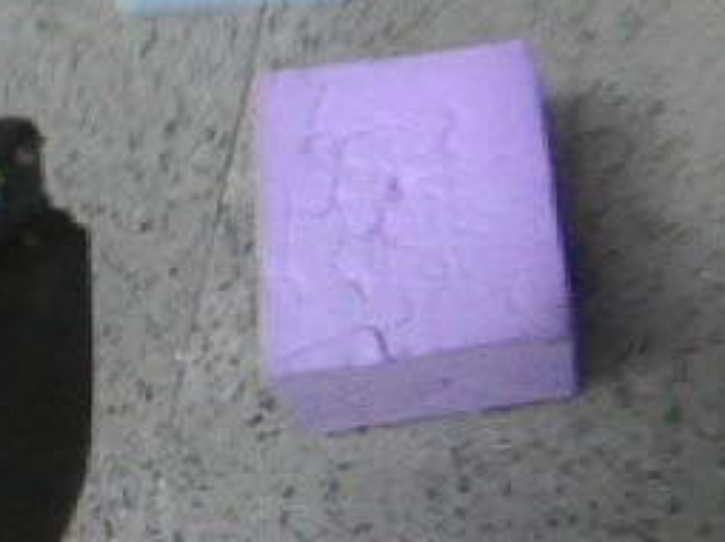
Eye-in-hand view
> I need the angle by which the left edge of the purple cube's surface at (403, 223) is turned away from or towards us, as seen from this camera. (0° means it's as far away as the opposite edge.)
Away by 5°.
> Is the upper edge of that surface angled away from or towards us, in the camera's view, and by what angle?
Away by 17°.
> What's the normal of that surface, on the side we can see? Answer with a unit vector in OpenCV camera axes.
x=-0.11, y=-0.27, z=-0.96
